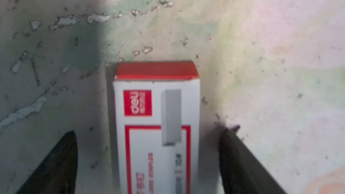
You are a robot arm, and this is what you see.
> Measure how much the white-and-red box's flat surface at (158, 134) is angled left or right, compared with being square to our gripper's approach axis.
0 degrees.
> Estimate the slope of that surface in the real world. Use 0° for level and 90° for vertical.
3 degrees.
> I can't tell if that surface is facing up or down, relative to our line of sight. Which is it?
Down.
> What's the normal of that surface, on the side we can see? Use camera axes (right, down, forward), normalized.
x=0.11, y=0.48, z=-0.87
